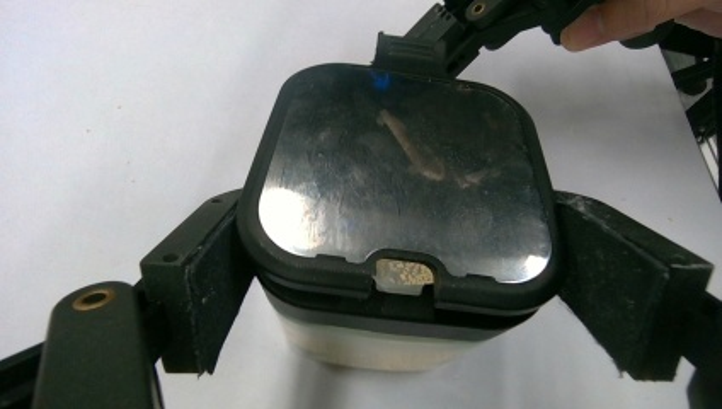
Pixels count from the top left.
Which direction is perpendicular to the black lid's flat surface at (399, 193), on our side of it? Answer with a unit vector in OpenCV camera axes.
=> (0.07, -0.51, -0.86)
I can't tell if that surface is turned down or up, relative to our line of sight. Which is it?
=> up
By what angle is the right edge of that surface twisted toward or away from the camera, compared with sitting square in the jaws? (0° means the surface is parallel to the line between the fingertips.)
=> away by 4 deg
